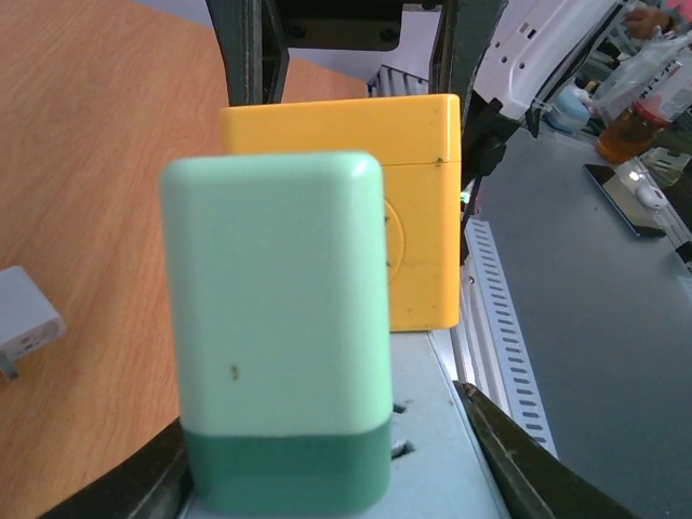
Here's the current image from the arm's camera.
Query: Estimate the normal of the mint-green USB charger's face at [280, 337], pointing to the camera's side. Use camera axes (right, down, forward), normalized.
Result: x=-0.01, y=0.13, z=-0.99
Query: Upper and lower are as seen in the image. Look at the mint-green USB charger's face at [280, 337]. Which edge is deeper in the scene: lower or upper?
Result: Lower
